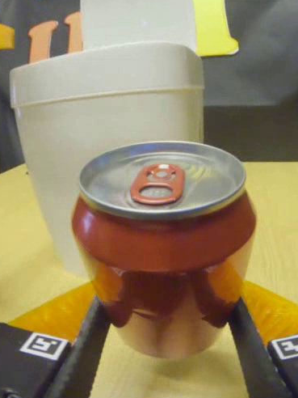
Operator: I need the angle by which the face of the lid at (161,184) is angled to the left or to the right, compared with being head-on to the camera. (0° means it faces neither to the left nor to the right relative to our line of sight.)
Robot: 4 degrees left
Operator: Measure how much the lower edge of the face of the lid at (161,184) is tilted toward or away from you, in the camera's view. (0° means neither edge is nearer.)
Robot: 55 degrees toward
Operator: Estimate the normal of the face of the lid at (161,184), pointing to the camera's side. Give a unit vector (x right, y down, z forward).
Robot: [-0.07, -0.78, -0.62]
